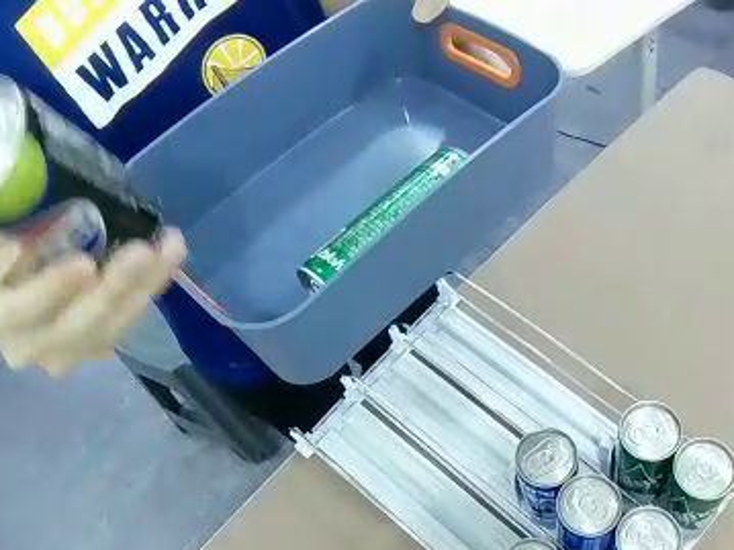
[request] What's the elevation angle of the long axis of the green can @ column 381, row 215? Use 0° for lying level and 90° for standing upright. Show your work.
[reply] Ends: right column 462, row 149; left column 302, row 284
Axis, left to right (right, down, forward): x=0.65, y=-0.60, z=0.46
Up: x=-0.25, y=-0.54, z=-0.80
Result: 12 degrees
